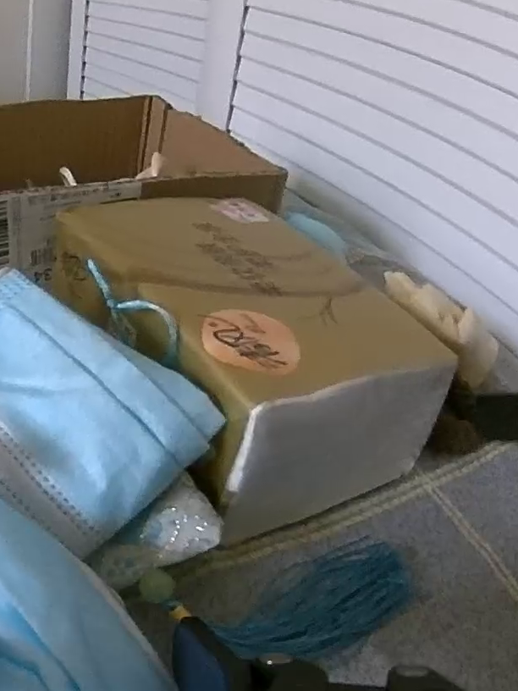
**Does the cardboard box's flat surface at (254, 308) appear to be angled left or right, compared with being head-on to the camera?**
right

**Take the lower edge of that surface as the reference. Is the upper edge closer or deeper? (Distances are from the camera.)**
deeper

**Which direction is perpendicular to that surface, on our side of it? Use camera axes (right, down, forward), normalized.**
[0.24, -0.81, -0.54]

